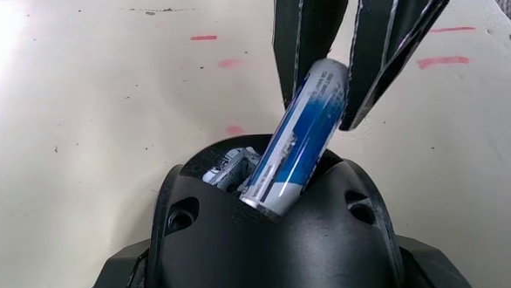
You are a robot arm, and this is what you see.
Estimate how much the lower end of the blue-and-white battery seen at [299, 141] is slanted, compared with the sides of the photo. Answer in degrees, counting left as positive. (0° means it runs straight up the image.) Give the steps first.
Ends: lower [262, 211]; upper [340, 63]
Result: 28
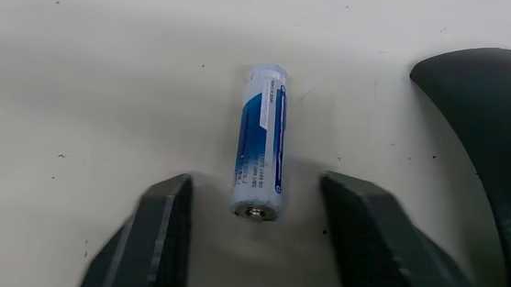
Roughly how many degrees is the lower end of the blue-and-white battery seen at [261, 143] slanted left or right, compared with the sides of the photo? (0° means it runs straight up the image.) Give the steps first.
Ends: lower [255, 220]; upper [267, 64]
Result: 4° left
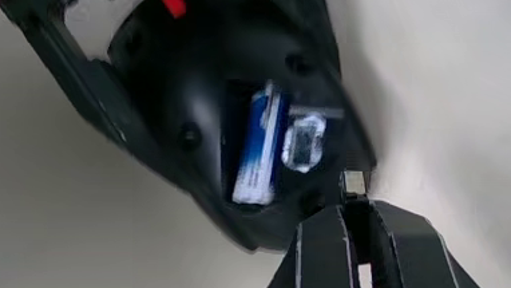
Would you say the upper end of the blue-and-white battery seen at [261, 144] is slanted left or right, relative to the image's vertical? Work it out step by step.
Ends: upper [273, 82]; lower [249, 205]
Result: Right
